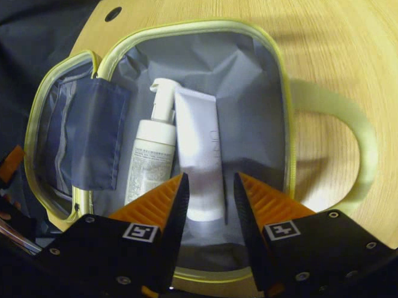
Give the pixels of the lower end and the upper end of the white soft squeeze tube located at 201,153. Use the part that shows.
209,221 and 194,85
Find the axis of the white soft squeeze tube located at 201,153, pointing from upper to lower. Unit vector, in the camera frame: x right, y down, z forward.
x=0.09, y=0.99, z=-0.05
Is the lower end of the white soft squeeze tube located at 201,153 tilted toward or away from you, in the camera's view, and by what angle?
Toward by 1 degree
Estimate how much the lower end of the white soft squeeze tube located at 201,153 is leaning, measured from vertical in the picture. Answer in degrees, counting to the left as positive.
-6
